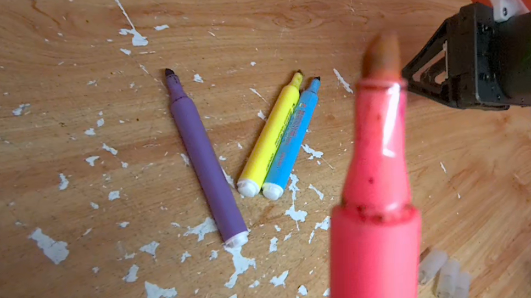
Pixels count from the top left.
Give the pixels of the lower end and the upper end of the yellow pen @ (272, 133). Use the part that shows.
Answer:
(243, 196) and (300, 71)
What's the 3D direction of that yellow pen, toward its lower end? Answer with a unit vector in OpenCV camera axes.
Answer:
(-0.36, 0.74, -0.57)
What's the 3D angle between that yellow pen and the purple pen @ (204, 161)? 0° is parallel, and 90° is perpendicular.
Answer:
47°
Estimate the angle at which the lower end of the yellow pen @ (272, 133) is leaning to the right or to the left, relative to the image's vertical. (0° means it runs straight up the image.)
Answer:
25° left
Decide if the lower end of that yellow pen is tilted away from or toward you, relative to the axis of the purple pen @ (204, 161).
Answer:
toward
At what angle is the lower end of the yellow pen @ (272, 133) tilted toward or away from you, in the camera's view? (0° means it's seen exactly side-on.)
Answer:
38° toward
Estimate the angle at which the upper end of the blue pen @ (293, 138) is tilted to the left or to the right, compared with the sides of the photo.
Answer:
22° right
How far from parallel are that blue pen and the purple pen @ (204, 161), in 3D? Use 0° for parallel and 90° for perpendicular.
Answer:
47°
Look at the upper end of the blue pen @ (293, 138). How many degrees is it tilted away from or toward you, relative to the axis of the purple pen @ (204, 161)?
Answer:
21° away
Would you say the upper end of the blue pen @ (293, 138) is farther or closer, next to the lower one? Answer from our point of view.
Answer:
farther
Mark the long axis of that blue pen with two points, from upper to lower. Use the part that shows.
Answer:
(317, 77) and (268, 198)
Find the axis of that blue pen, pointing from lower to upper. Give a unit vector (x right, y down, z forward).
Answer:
(0.35, -0.74, 0.57)
